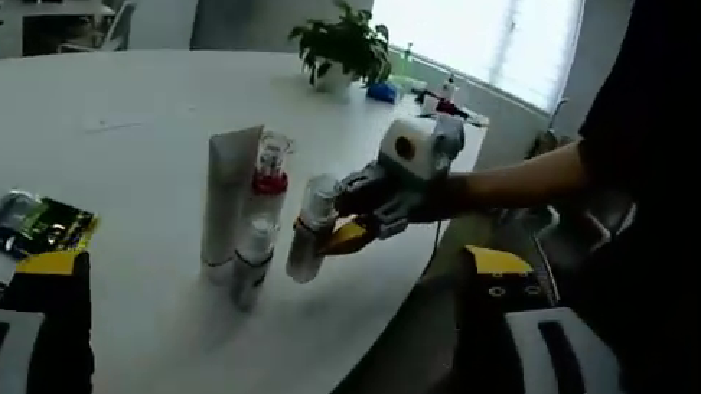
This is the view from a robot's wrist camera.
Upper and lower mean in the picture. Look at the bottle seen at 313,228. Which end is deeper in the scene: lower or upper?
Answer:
the lower end
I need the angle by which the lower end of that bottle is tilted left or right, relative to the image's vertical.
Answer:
left by 14°
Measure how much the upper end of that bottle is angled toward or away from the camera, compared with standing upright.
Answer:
away from the camera by 1°
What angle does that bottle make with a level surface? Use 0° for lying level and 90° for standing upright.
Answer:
83°
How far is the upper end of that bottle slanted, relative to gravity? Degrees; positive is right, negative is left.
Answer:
-7
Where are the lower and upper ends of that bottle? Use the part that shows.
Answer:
299,282 and 325,174
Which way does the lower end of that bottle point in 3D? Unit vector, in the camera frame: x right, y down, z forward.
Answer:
[-0.22, 0.83, 0.51]
